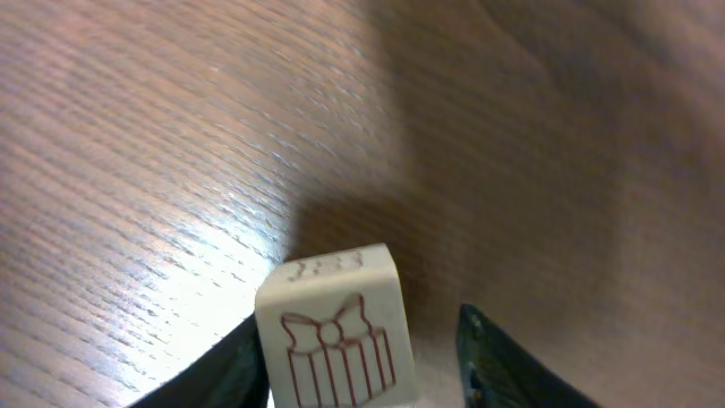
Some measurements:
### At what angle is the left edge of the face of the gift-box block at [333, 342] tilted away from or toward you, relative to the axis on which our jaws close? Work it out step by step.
Normal (right, down, forward): (0.08, 0.06, -0.99)
Line between the fingertips: (1.00, 0.01, 0.00)
Result: 4° toward me

